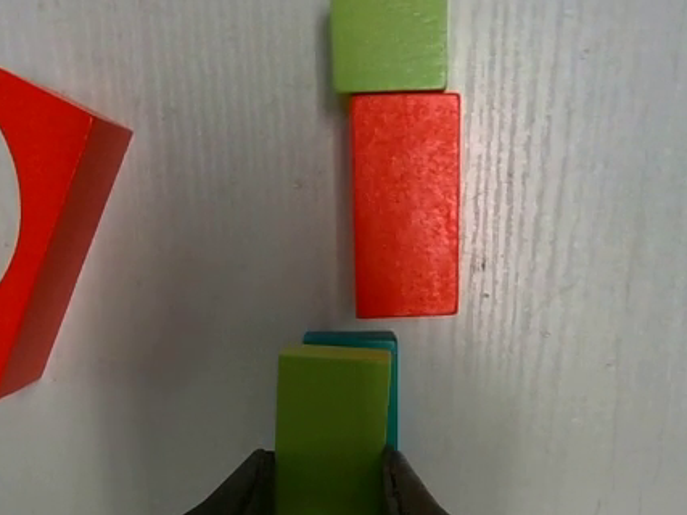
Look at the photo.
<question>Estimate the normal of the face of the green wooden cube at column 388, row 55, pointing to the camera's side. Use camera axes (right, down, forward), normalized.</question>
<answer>(-0.02, 0.05, -1.00)</answer>
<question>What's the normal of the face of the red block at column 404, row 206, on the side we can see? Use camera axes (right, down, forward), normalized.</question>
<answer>(-0.02, 0.05, -1.00)</answer>
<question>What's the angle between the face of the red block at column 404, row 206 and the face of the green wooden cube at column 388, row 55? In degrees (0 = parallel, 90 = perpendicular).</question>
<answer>0°</answer>
